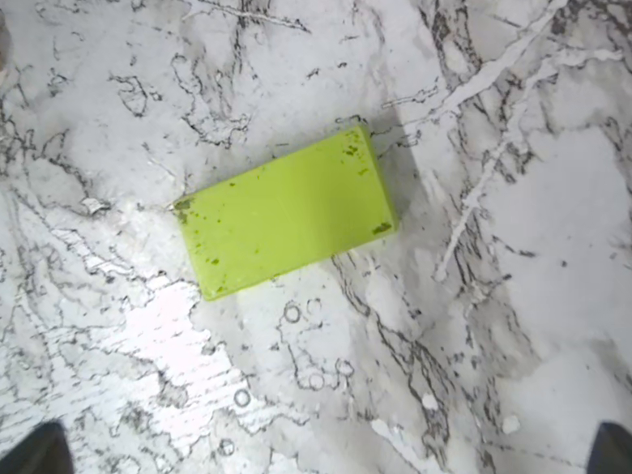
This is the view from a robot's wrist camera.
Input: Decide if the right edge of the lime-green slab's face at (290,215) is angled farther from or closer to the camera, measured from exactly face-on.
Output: Closer to the camera.
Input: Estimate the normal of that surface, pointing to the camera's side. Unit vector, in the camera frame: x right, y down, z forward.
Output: [-0.19, 0.16, -0.97]
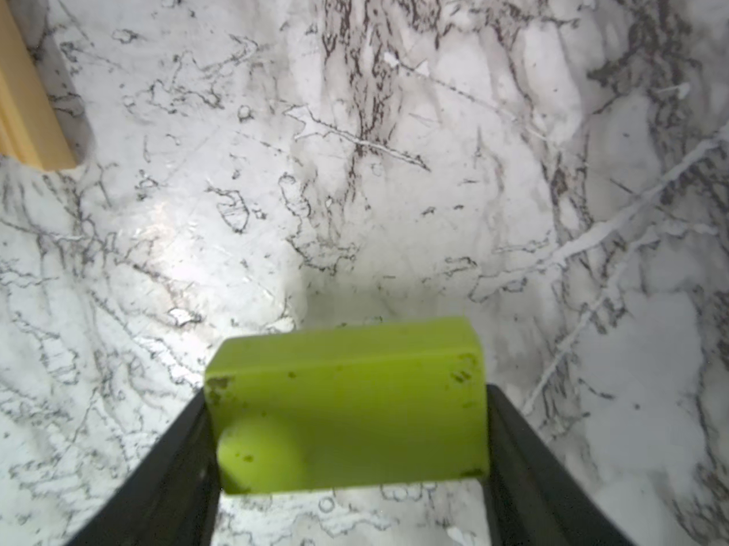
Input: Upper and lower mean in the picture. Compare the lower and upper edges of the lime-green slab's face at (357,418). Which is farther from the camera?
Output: The lower edge.
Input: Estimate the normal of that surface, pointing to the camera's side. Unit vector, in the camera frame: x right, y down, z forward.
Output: [0.00, 0.31, -0.95]
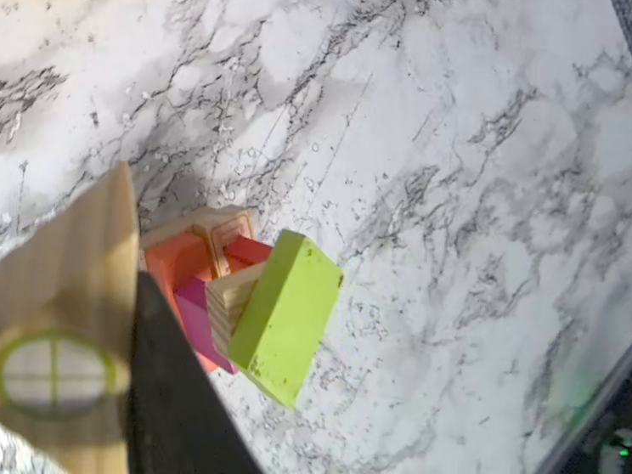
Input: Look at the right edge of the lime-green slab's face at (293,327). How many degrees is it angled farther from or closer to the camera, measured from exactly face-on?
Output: Farther from the camera by 46 degrees.
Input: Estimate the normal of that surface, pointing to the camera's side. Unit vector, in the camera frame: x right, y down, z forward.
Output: [0.73, 0.15, -0.67]
